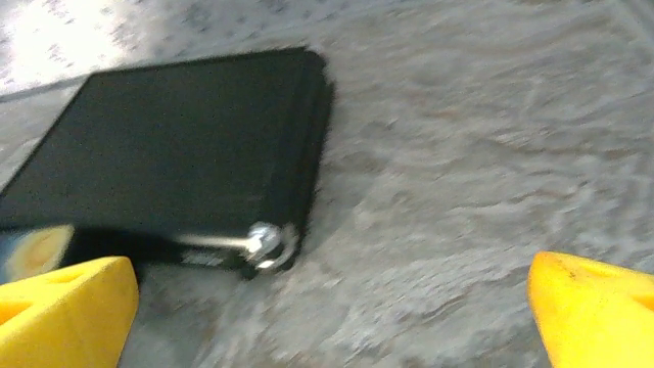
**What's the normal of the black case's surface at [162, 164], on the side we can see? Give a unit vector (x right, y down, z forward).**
(-0.27, -0.53, -0.81)

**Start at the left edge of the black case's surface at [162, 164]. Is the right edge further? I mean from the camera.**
no

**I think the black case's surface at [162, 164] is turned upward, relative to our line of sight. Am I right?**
yes

